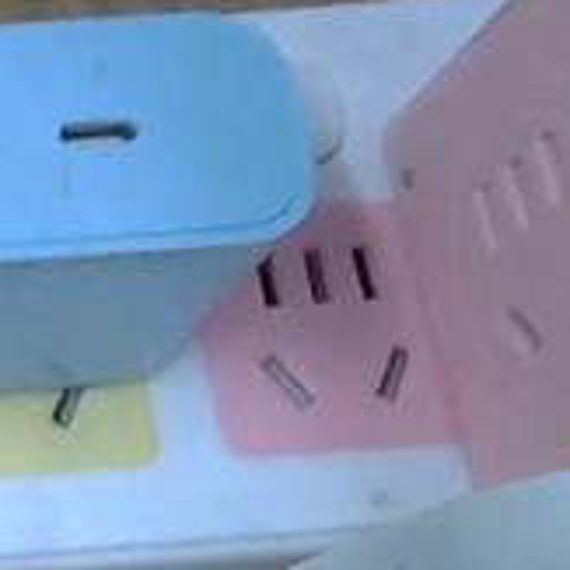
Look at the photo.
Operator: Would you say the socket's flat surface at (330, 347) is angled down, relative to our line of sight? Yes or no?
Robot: No.
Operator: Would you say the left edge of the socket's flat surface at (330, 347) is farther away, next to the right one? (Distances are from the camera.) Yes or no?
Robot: No.
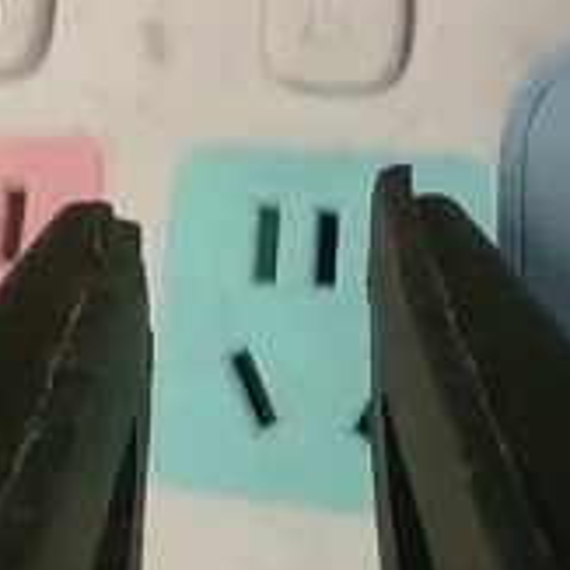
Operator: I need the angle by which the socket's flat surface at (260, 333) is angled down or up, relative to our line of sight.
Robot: 0°.
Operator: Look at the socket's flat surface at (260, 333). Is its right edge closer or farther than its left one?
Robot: Closer.
